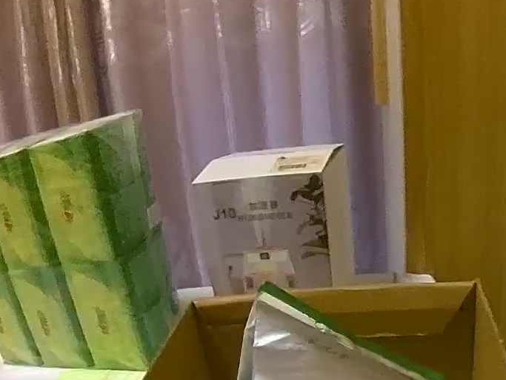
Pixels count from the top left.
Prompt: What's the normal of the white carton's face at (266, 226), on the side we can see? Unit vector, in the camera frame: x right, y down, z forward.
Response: x=-0.31, y=0.27, z=-0.91

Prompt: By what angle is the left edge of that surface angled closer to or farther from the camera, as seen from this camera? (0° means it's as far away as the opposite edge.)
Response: 18 deg farther from the camera

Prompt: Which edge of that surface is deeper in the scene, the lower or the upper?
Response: the lower edge

